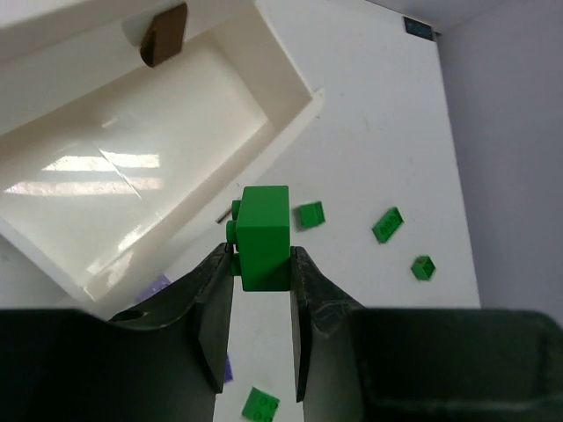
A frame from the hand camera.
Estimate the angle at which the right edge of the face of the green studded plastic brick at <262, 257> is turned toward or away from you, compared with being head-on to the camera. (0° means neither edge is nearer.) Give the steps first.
Normal (right, down, forward): [0.07, 0.50, -0.86]
Result: 2 deg away from me.
